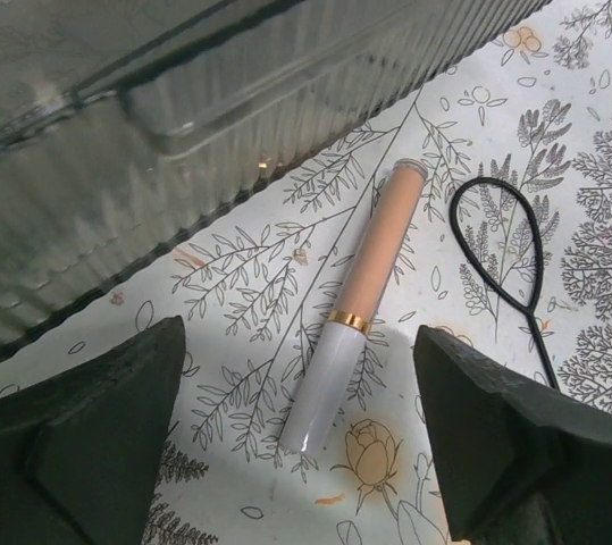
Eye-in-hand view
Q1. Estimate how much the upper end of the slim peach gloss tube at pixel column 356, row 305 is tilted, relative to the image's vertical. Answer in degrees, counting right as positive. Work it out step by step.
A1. Ends: upper column 414, row 160; lower column 296, row 452
Result: 22

